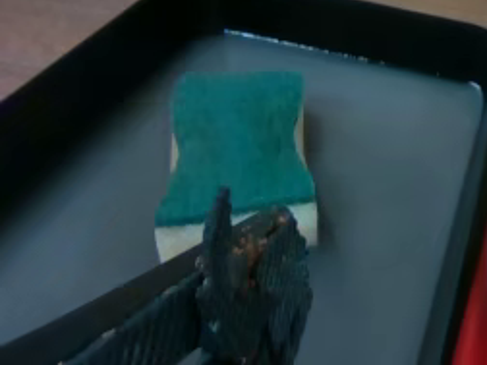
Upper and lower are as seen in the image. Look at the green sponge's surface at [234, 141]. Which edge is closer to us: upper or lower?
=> lower
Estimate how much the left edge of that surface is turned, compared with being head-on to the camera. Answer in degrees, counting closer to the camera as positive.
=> -7
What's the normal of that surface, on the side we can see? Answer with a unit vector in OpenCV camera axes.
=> [-0.08, -0.70, -0.71]
